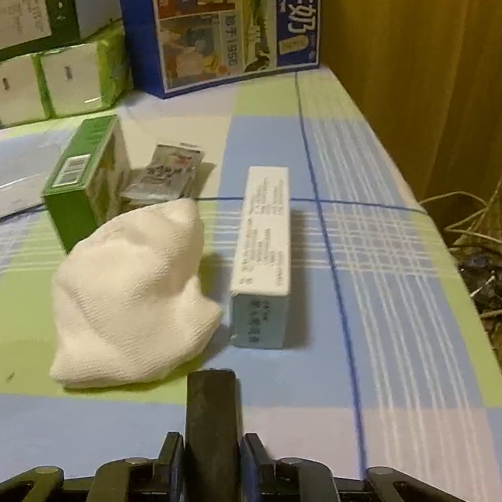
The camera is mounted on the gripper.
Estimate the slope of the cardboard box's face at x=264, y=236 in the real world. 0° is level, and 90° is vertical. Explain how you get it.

Normal (right, down, forward): x=-0.01, y=-0.79, z=-0.61
Up: x=0.02, y=-0.77, z=-0.64
Result: 3°

